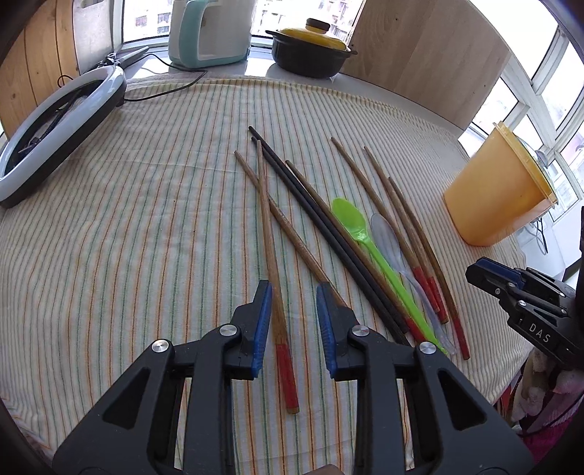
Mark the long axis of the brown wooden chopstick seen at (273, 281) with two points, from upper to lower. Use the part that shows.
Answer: (259, 146) and (293, 413)
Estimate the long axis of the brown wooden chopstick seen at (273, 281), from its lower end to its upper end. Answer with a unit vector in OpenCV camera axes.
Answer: (-0.15, -0.89, 0.44)
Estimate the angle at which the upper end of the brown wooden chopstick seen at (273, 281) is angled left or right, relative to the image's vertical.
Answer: Left by 7°
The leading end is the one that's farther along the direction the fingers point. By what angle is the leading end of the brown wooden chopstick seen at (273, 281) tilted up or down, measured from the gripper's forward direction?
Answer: Up by 47°
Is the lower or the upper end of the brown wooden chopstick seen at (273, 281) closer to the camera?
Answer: Lower
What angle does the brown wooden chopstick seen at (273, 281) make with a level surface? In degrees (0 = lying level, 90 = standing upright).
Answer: 1°
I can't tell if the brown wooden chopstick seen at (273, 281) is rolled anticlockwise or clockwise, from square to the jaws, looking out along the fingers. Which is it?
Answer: Anticlockwise
